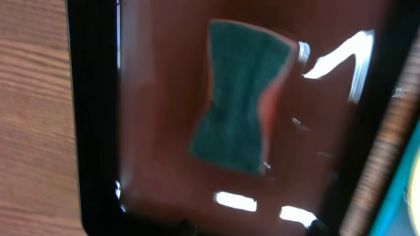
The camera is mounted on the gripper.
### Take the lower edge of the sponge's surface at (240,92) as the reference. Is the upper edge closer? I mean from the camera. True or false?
true

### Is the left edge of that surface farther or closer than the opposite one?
farther

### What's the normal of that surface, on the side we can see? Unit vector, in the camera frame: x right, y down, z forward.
x=-0.29, y=0.27, z=-0.92

